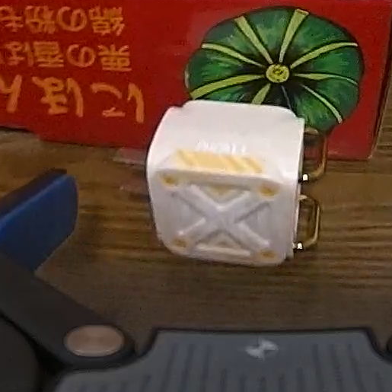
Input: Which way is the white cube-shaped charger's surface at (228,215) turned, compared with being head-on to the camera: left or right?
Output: left
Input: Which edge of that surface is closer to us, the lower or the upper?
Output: the upper edge
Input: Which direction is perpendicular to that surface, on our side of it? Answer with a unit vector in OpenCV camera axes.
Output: x=-0.23, y=0.68, z=-0.70
